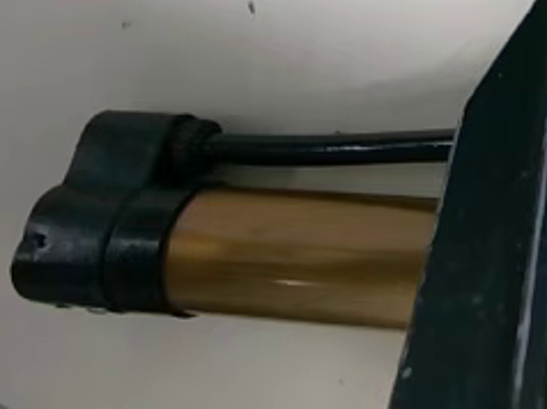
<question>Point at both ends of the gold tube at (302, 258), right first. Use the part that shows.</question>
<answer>(427, 264) and (167, 251)</answer>
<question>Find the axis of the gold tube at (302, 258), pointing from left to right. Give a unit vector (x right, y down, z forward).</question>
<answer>[0.83, 0.08, -0.55]</answer>
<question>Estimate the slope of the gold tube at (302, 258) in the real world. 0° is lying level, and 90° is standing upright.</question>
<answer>1 degree</answer>
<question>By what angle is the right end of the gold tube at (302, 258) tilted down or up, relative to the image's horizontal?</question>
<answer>down by 3 degrees</answer>
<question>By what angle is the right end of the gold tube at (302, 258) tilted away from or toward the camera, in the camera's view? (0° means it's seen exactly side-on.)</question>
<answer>toward the camera by 32 degrees</answer>
